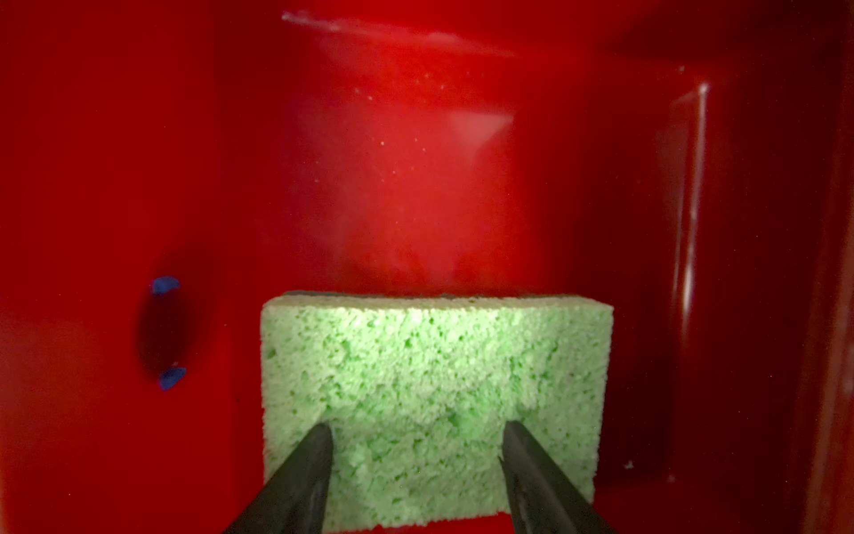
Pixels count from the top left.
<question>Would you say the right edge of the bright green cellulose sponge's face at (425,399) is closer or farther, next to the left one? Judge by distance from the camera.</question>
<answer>Farther</answer>
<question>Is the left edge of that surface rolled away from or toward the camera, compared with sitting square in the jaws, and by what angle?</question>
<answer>9° toward</answer>
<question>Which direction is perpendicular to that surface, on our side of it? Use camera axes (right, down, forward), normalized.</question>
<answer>x=0.18, y=0.07, z=-0.98</answer>
